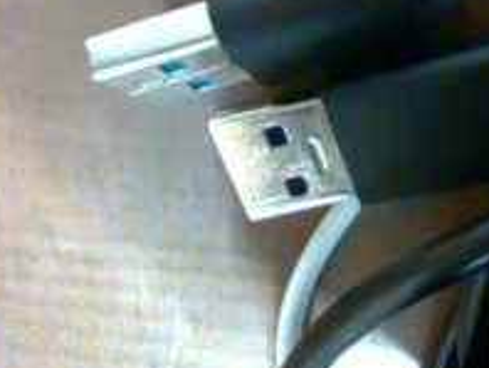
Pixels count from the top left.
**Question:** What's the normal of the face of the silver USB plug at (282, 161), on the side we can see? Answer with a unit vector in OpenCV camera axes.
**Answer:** (-0.27, 0.41, -0.87)

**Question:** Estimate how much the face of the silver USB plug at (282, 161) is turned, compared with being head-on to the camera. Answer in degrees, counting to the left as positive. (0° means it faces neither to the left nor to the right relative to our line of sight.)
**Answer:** 15

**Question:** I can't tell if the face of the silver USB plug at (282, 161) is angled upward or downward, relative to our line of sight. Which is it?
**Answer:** down

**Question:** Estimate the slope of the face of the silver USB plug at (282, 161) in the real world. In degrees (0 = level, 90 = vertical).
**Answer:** 1°

